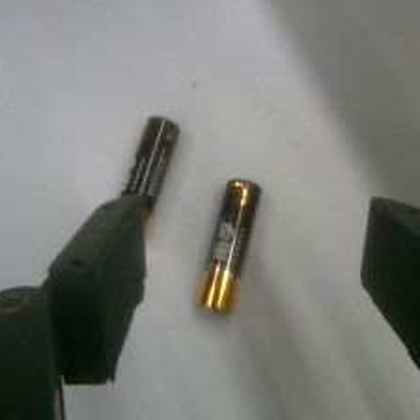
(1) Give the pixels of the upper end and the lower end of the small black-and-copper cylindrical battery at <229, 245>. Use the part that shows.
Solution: <244, 180> and <214, 312>
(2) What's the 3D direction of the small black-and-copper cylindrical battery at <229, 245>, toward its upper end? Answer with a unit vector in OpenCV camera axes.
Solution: (0.24, -0.95, 0.19)
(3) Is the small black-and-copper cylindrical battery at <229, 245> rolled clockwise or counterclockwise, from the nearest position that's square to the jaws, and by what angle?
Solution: Clockwise by 15 degrees
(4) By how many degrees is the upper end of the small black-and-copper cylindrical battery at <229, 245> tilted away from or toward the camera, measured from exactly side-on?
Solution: Away from the camera by 7 degrees
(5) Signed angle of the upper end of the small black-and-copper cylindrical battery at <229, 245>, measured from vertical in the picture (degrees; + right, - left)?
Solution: 13
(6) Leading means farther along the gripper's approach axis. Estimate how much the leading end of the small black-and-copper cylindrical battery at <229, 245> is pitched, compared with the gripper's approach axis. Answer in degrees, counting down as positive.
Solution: -58
